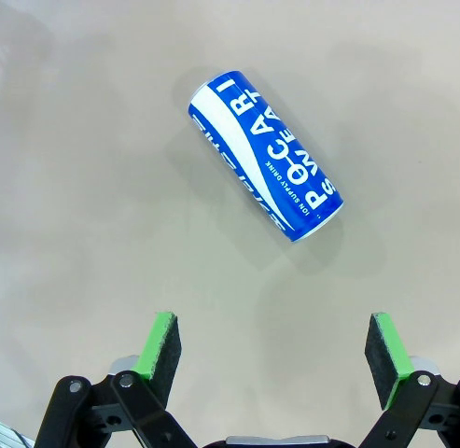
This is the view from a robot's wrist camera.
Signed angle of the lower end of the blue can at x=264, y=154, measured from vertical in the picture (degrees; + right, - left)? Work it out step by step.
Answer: Ends: lower x=319, y=228; upper x=208, y=80
Result: 37
